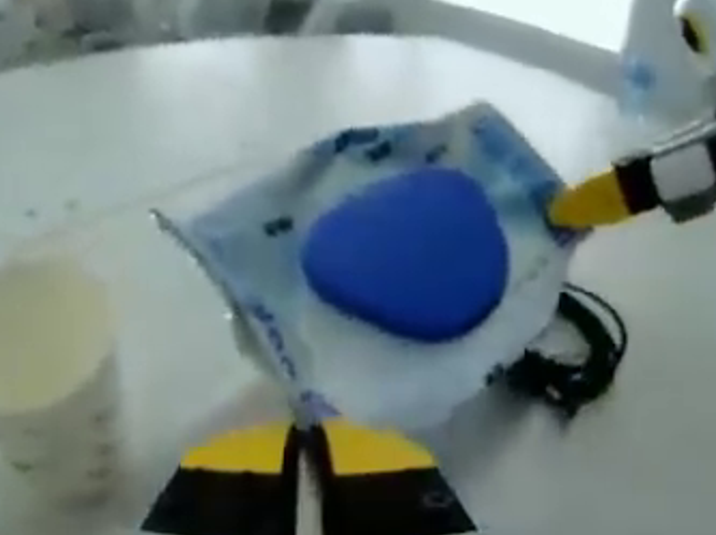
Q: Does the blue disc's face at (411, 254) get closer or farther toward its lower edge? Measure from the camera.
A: closer
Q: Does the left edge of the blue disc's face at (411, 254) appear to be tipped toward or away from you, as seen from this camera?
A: toward
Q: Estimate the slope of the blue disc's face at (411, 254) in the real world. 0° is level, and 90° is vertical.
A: 20°
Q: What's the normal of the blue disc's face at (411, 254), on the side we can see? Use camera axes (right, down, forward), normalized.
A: (0.28, -0.54, -0.79)
